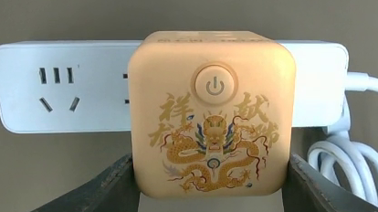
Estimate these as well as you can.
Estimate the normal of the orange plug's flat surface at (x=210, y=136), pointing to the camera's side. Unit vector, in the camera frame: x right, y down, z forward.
x=0.01, y=0.21, z=-0.98
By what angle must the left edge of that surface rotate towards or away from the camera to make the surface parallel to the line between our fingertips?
Turn it 5 degrees away from the camera.
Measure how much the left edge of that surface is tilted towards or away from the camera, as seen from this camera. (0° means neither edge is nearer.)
4 degrees towards the camera.
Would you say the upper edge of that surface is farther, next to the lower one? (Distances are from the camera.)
No.
